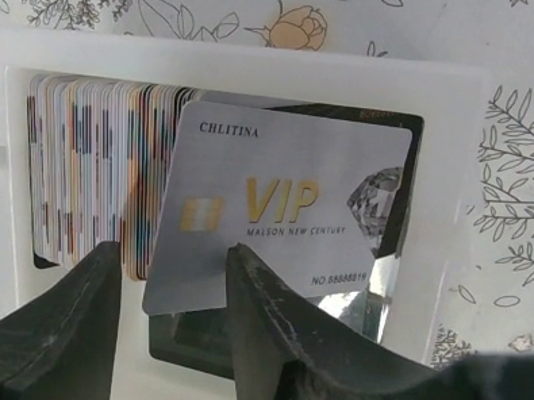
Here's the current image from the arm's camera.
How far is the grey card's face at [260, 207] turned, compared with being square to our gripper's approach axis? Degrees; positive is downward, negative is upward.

-27

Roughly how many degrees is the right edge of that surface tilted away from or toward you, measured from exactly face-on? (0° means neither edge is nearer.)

Away by 32 degrees.

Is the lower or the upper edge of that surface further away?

Lower.

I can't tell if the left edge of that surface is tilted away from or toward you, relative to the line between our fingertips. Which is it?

Toward.

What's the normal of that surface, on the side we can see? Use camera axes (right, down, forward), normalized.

x=0.50, y=0.38, z=-0.78

